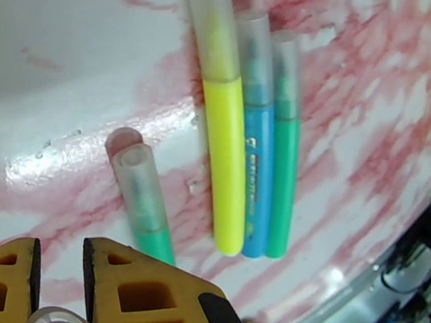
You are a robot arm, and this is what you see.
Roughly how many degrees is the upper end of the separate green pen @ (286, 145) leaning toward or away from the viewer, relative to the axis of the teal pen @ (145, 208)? 0°.
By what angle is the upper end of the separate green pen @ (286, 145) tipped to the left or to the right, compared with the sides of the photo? To the right by 2°.
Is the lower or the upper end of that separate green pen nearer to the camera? The upper end.
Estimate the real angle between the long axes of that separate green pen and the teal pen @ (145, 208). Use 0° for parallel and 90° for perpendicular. 3°.
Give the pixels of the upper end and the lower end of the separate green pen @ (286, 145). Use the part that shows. (283, 31) and (275, 257)
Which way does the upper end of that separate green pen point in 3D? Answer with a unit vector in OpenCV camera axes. (-0.08, -0.81, -0.58)
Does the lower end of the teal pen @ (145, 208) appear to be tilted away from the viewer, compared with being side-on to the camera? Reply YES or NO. YES
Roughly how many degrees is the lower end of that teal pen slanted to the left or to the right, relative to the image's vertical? To the right by 14°.
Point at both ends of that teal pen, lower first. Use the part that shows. (160, 268) and (129, 146)
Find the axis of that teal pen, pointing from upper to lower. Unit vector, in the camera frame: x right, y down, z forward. (0.14, 0.82, 0.56)
